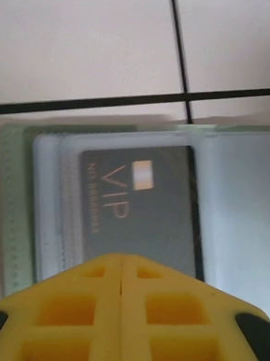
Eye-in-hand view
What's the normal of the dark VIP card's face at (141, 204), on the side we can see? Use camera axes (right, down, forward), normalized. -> x=0.48, y=0.01, z=-0.88
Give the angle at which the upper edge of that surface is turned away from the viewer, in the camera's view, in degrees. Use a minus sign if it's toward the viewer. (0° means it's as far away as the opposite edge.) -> -4
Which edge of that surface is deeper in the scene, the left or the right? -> Right
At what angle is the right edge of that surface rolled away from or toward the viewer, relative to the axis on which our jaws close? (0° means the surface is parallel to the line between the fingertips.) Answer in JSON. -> {"direction": "away", "degrees": 26}
